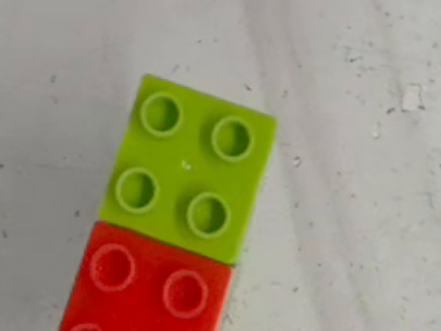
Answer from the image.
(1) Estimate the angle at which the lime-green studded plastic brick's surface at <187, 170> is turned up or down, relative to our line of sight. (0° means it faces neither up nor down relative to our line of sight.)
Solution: up by 9 degrees
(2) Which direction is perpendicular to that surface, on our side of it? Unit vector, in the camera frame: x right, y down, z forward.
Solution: x=0.08, y=-0.17, z=-0.98
